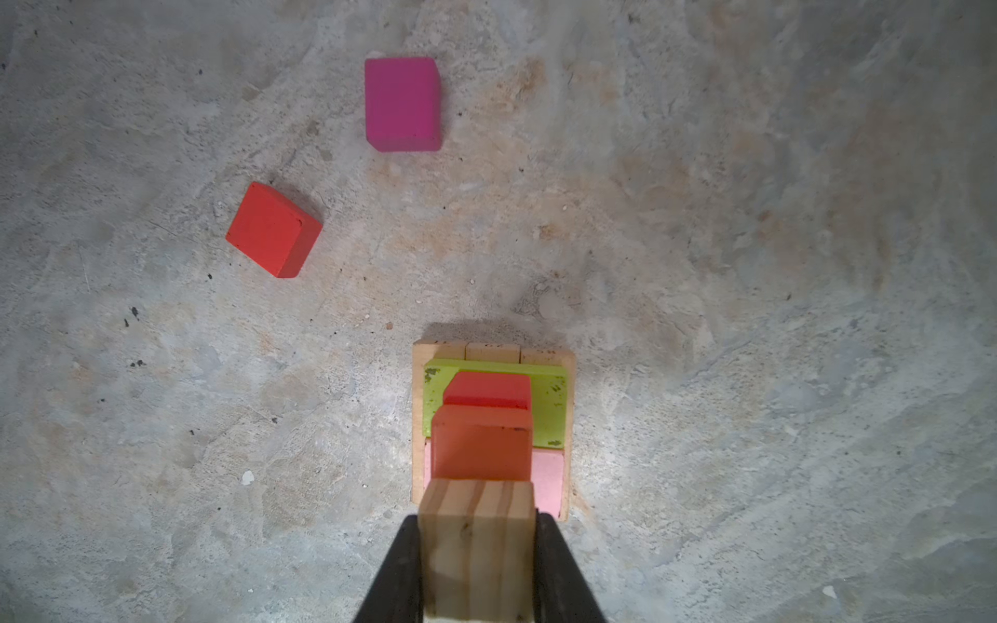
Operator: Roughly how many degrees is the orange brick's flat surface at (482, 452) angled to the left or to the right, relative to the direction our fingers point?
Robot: Left by 5°.
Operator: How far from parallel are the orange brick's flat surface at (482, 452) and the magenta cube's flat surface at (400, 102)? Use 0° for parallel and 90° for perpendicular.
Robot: 8°.
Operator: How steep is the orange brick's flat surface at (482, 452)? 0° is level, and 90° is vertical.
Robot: 8°.
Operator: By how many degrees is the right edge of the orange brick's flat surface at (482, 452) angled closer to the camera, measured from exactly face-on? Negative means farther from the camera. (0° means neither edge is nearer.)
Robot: 4
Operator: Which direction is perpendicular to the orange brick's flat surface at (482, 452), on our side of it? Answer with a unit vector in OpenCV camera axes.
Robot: (-0.02, -0.06, -1.00)
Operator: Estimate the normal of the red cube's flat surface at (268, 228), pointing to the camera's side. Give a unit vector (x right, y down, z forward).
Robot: (-0.06, 0.08, -0.99)
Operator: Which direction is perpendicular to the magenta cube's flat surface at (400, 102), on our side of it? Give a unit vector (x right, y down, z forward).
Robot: (-0.06, 0.08, -0.99)
